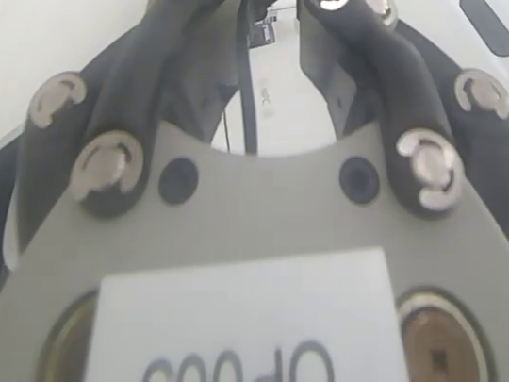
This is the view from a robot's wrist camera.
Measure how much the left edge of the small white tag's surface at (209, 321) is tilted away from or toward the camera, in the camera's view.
away from the camera by 8°
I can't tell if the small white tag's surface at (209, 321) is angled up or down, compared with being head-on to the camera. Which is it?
up
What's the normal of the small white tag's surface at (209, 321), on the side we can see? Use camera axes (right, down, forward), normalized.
(-0.07, -0.48, -0.87)
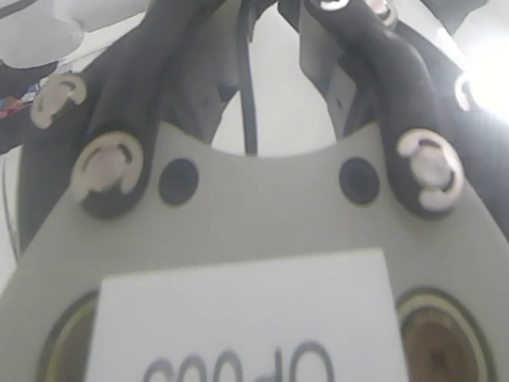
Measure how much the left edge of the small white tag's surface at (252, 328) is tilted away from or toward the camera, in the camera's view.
0°
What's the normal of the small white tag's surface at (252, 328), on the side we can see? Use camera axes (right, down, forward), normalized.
(-0.01, -0.30, -0.95)
